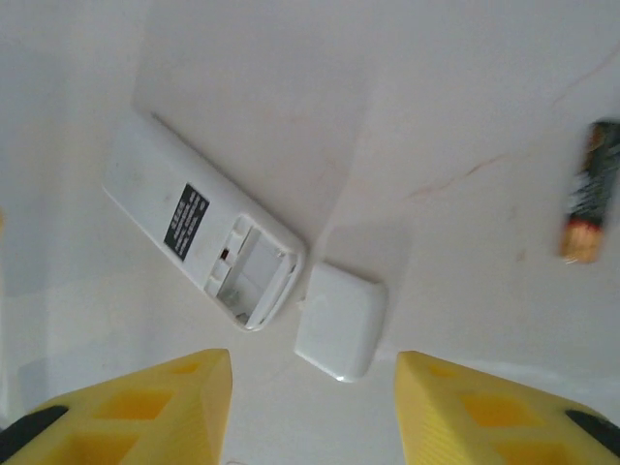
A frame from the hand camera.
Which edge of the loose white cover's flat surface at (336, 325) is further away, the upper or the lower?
lower

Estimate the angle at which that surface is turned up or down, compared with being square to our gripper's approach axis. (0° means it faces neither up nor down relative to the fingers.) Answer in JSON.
{"direction": "up", "degrees": 19}

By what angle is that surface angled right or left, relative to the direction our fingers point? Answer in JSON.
{"direction": "left", "degrees": 35}

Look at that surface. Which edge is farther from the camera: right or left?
left

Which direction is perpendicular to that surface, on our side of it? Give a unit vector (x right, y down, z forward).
(-0.56, 0.10, -0.83)

